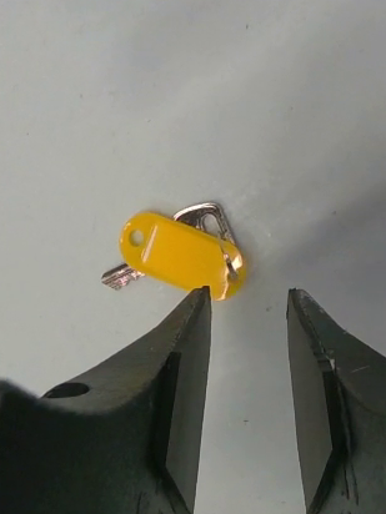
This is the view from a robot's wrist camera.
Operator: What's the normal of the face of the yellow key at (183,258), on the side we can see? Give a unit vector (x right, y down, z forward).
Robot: [-0.31, 0.13, -0.94]
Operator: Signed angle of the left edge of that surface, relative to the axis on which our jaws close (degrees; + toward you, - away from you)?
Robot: -11
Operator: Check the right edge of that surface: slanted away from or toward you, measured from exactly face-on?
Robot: Toward
